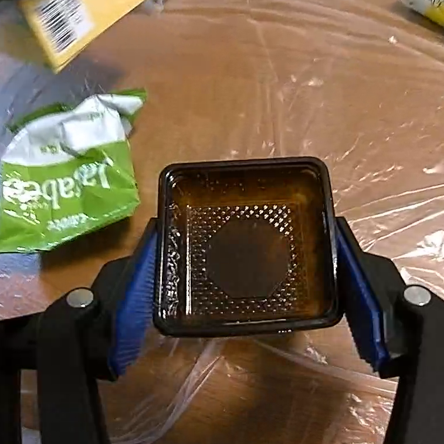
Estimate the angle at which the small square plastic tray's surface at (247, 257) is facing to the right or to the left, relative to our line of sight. 3 degrees left.
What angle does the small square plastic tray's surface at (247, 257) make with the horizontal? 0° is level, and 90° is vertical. 7 degrees.
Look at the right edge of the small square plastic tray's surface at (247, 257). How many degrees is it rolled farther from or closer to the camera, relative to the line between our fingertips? 3 degrees closer.
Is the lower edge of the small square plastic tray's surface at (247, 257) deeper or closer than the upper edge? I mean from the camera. Closer.
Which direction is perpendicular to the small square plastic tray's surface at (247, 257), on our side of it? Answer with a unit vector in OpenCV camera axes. [-0.11, -0.31, -0.94]
